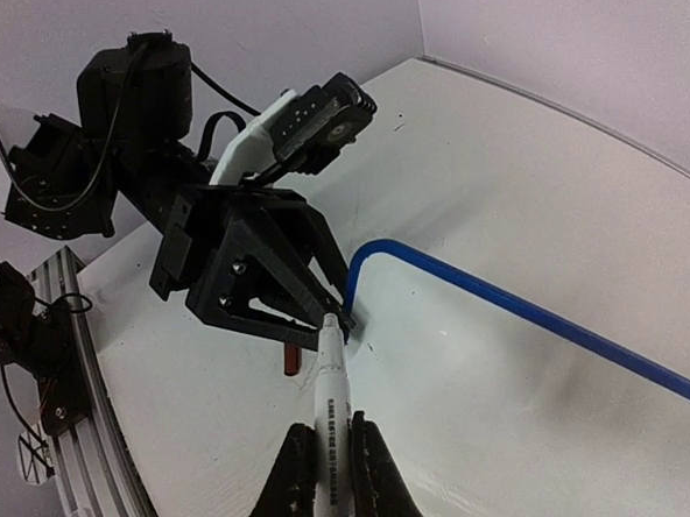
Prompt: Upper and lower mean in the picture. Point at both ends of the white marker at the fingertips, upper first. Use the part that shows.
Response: (x=330, y=314) and (x=335, y=516)

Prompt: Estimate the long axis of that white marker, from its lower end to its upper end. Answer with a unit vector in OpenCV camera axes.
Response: (-0.05, -0.44, 0.90)

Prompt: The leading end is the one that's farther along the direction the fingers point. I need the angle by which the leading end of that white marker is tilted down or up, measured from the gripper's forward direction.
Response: down by 3°

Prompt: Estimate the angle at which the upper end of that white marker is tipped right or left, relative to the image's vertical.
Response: left by 1°

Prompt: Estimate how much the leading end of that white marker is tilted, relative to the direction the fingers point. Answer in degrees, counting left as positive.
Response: 1

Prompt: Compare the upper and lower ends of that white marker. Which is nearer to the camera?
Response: the lower end

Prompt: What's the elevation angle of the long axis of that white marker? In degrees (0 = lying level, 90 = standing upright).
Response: 24°

